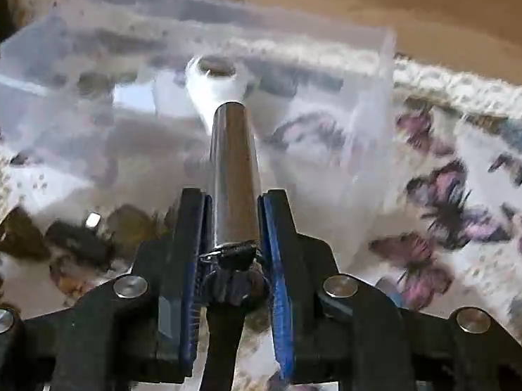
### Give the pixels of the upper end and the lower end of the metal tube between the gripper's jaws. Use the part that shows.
[232, 101] and [234, 250]

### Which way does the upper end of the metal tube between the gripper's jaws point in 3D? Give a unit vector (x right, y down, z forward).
(-0.06, -0.64, 0.76)

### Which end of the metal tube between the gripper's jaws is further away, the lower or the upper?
upper

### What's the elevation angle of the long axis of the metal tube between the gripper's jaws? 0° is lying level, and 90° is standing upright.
9°

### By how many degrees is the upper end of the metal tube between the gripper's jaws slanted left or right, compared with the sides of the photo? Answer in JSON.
{"direction": "left", "degrees": 1}

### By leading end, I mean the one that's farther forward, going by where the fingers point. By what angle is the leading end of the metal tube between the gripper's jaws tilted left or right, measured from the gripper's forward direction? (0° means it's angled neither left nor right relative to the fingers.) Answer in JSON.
{"direction": "none", "degrees": 0}

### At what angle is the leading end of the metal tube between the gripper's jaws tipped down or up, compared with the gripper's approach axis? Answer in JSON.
{"direction": "up", "degrees": 13}

